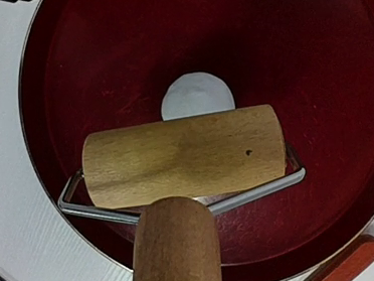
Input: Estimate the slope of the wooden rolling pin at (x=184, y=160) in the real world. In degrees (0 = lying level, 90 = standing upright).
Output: 8°
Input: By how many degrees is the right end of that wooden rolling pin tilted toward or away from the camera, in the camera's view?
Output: Toward the camera by 3°
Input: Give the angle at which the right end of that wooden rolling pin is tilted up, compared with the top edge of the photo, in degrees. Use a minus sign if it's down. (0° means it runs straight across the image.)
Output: 11
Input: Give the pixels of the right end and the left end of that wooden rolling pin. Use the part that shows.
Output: (x=283, y=140) and (x=84, y=178)
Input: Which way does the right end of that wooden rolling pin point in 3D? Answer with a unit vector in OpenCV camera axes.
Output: (0.98, -0.19, -0.03)
